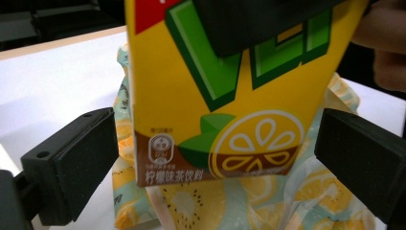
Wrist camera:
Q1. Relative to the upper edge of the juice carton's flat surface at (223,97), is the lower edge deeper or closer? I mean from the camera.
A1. Deeper.

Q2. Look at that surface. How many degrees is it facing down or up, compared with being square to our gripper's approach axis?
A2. 14 deg down.

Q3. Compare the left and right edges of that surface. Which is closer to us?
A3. Left.

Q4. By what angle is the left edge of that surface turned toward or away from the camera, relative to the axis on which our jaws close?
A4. 10 deg toward.

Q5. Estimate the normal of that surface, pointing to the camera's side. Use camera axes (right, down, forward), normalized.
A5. x=0.18, y=0.51, z=-0.84

